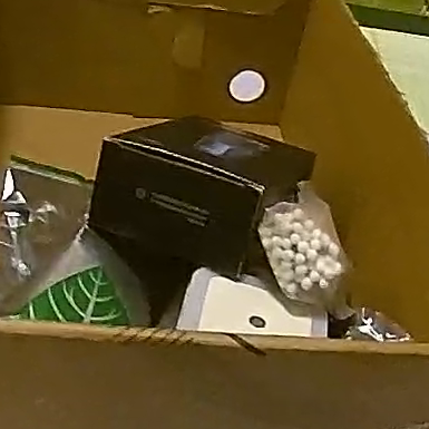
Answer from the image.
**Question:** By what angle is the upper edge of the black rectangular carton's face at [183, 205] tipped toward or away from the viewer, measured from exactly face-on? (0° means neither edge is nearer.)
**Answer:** 13 degrees toward

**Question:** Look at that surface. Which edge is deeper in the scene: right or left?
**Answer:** left

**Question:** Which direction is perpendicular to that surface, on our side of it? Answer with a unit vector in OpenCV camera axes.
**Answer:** (-0.31, 0.22, -0.92)

